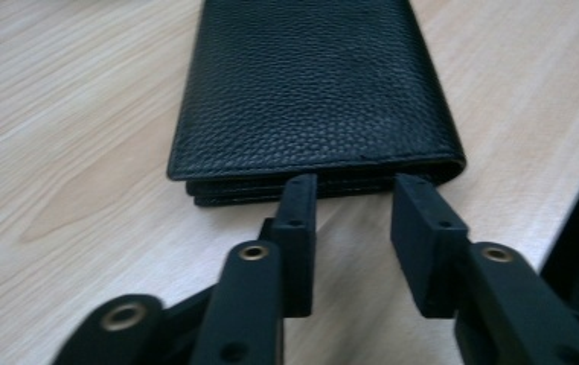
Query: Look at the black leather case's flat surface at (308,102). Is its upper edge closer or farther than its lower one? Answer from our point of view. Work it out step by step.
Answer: Normal (right, down, forward): x=-0.11, y=-0.50, z=-0.86
Result: Farther.
